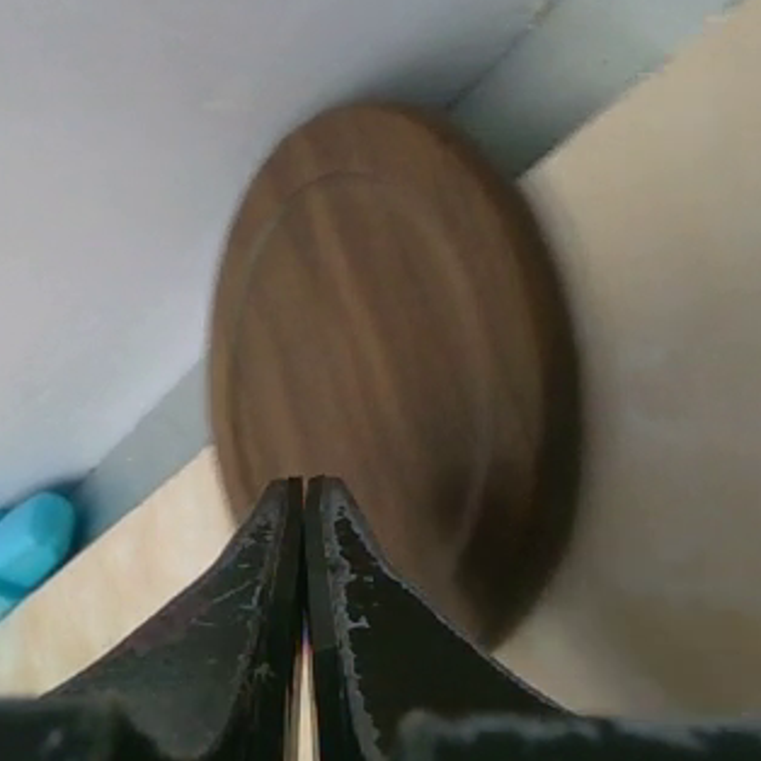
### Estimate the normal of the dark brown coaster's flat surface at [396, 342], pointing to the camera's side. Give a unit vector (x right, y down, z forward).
x=-0.79, y=0.06, z=-0.61

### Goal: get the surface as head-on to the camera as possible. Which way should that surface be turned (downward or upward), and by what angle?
Turn it upward by 4 degrees

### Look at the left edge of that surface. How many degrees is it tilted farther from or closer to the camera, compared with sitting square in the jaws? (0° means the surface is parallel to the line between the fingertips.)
Farther from the camera by 56 degrees

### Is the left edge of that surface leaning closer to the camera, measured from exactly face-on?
No

